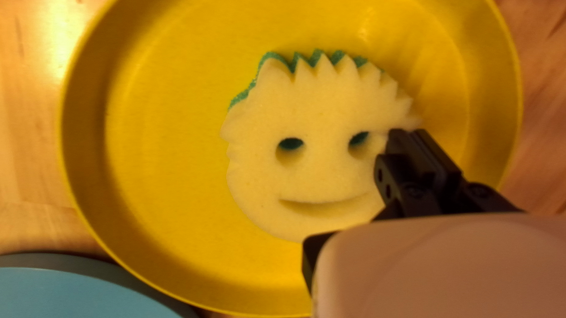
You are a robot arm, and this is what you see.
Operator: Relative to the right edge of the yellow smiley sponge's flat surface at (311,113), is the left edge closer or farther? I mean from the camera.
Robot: closer
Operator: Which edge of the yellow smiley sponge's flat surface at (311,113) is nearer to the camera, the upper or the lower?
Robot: upper
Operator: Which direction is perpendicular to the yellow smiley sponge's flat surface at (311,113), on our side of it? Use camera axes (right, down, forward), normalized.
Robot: [0.11, 0.42, -0.90]
